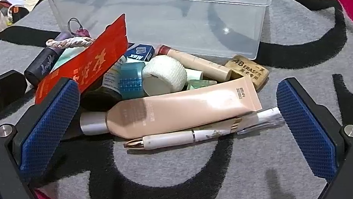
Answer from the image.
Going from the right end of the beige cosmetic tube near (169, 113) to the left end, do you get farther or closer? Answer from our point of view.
farther
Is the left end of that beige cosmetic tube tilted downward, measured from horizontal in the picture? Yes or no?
yes
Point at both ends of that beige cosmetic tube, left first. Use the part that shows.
(80, 126) and (257, 91)
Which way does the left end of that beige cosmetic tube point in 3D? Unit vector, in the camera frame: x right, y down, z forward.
(-0.97, 0.21, 0.11)
